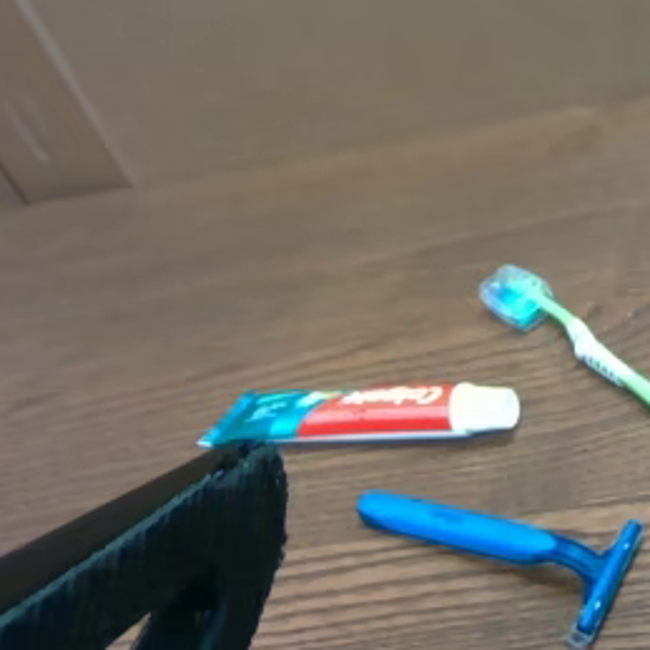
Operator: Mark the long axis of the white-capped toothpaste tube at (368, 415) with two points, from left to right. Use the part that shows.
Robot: (201, 421) and (518, 410)
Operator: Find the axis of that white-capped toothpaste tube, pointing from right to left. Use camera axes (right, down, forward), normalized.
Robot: (-0.79, 0.04, 0.62)
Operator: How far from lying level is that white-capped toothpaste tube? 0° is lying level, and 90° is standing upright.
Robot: 3 degrees
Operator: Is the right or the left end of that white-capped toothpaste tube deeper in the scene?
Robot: the left end
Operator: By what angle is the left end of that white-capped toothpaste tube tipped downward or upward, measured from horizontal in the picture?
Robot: downward by 2 degrees
